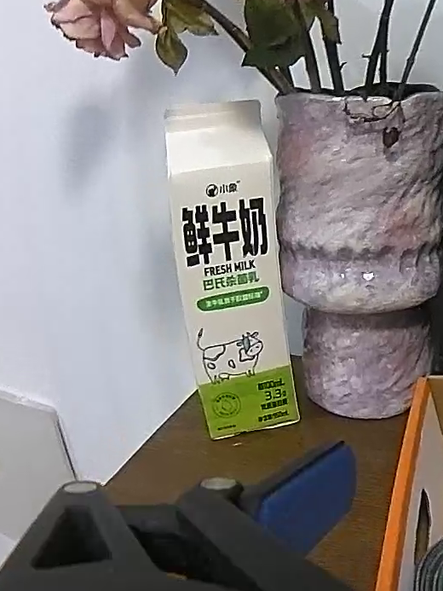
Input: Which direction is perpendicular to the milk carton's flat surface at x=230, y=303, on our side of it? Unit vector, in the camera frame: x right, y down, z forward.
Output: x=0.10, y=0.32, z=-0.94
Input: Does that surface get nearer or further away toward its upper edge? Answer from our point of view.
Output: Nearer.
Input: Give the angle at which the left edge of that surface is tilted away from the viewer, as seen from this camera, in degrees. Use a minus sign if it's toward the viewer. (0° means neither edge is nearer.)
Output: -7
